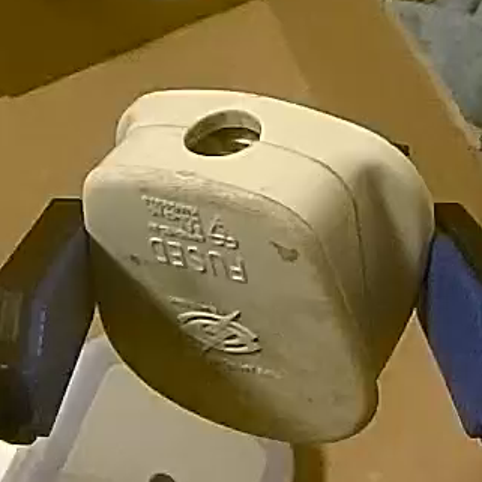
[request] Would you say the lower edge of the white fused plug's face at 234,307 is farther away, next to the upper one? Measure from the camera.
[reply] yes
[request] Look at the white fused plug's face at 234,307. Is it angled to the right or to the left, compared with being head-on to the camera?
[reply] left
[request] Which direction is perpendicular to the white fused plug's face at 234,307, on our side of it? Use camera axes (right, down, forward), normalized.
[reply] x=-0.36, y=0.52, z=-0.77
